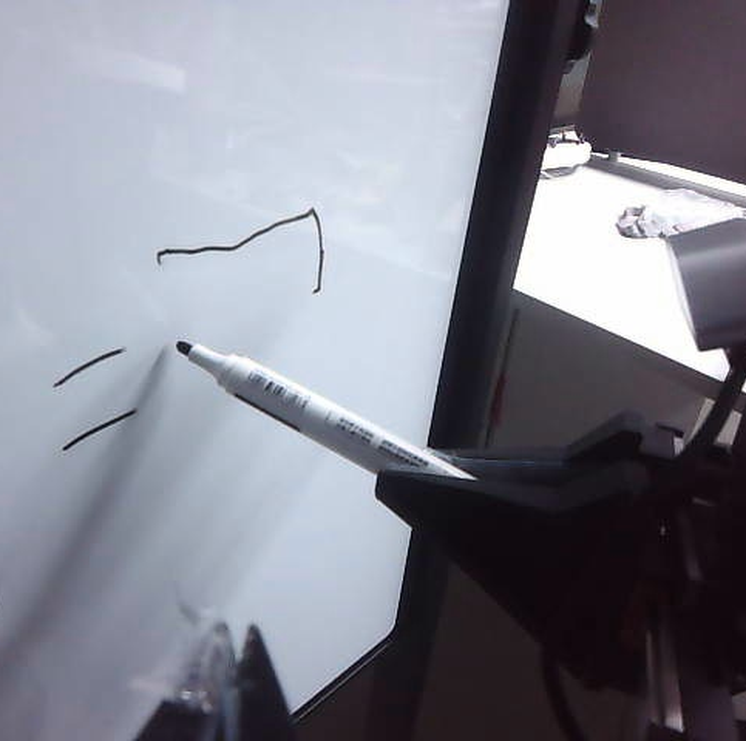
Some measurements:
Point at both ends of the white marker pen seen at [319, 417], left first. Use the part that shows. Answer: [175, 346] and [467, 489]
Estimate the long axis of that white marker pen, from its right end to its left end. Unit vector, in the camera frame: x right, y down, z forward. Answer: x=-0.90, y=-0.41, z=0.16
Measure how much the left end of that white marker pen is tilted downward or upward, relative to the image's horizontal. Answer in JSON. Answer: {"direction": "up", "degrees": 26}
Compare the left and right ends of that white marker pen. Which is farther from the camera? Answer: Left
